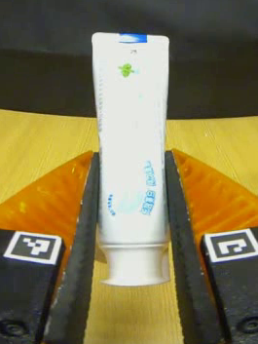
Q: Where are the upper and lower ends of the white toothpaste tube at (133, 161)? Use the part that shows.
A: (131, 32) and (135, 287)
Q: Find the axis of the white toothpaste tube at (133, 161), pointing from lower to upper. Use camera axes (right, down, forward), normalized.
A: x=-0.01, y=-0.99, z=-0.17
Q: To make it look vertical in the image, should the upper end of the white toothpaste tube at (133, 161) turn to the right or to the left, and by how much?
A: Turn it 1 deg to the right
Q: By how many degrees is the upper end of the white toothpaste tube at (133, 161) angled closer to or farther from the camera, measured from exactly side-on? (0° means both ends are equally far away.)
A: 10 deg closer to the camera
